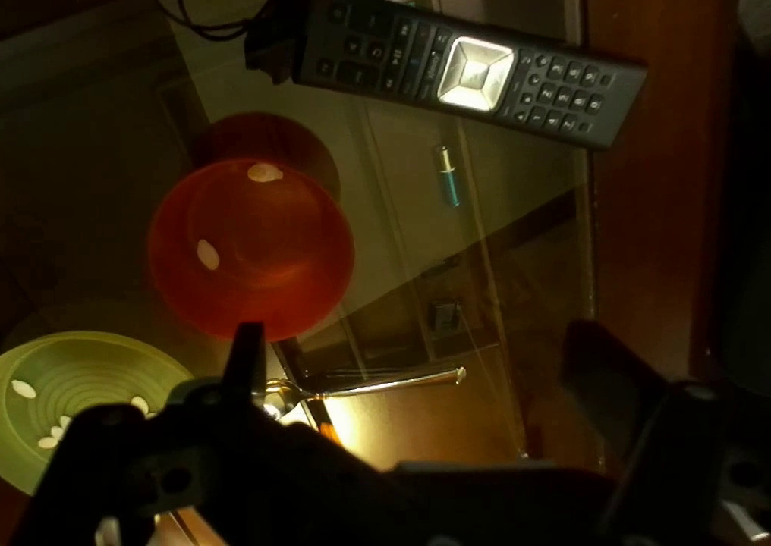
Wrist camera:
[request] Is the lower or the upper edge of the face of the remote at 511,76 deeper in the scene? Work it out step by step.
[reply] Normal (right, down, forward): x=0.12, y=0.53, z=-0.84
Result: lower
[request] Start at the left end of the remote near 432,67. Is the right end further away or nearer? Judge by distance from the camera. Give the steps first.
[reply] Ends: right 633,107; left 247,30
Axis, left to right (right, down, forward): x=0.96, y=0.16, z=0.21
Result: further away
